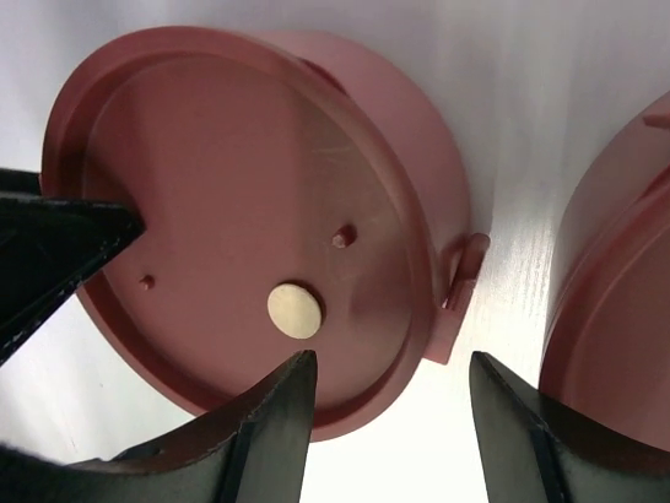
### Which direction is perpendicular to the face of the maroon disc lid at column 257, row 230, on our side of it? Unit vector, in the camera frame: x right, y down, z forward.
x=-0.41, y=0.36, z=-0.84

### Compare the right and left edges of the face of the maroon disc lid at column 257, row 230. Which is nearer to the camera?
right

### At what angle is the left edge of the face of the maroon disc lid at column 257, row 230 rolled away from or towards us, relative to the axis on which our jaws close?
away by 17°

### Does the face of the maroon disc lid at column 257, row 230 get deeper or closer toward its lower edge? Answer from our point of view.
deeper

